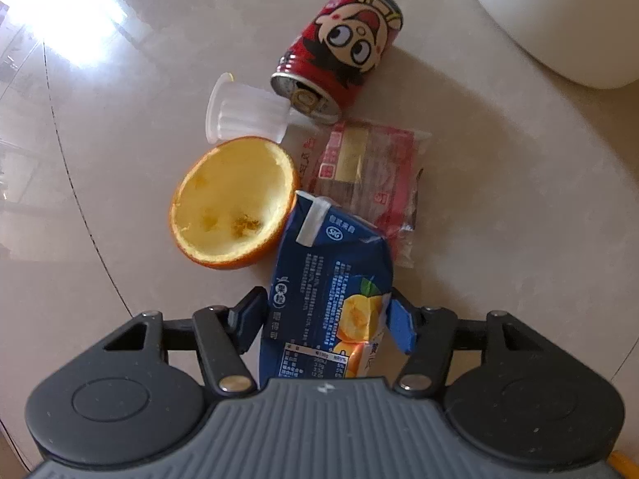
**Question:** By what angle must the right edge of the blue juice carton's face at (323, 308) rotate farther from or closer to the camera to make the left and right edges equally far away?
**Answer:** Turn it farther from the camera by 7°

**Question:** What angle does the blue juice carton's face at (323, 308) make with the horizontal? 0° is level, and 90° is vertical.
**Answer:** 12°

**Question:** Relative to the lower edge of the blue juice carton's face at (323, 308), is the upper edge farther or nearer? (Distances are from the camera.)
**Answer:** Nearer

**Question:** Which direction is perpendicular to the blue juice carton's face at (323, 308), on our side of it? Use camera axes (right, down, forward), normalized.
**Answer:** x=-0.12, y=0.10, z=-0.99

